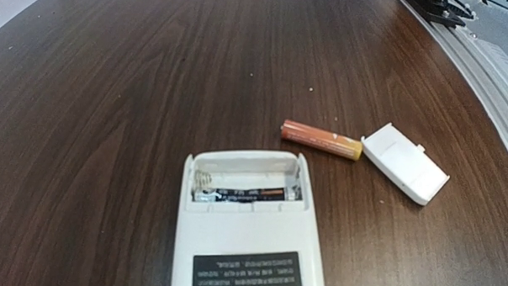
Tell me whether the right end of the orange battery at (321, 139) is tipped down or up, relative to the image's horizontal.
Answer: Down.
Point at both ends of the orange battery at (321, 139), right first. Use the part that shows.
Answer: (361, 152) and (281, 127)
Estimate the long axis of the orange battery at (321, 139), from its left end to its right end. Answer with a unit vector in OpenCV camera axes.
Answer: (0.92, 0.29, -0.27)
